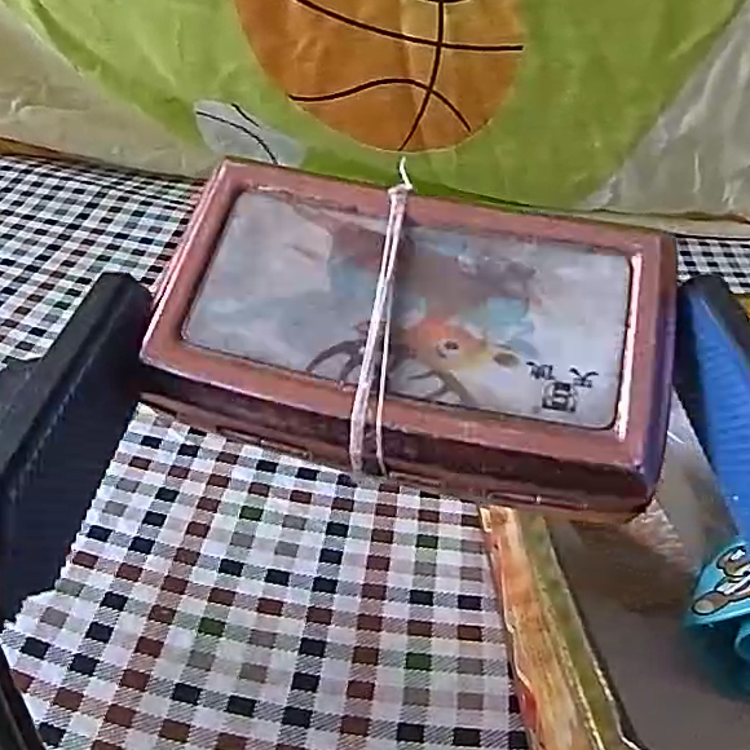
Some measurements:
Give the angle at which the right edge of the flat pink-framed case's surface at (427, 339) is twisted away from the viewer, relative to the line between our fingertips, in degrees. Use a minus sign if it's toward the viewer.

-1

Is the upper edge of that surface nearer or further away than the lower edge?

Further away.

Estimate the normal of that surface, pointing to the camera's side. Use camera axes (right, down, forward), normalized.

[-0.04, -0.38, -0.92]

